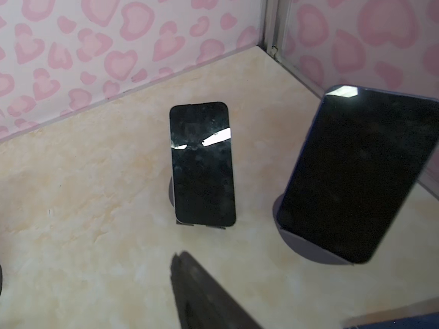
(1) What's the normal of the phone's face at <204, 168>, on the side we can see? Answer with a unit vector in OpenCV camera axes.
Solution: x=0.08, y=0.13, z=-0.99
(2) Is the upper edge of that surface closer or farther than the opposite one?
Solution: closer
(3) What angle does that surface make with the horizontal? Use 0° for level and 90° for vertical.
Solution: 41 degrees
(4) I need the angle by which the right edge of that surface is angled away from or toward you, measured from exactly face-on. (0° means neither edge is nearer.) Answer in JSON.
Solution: {"direction": "away", "degrees": 2}
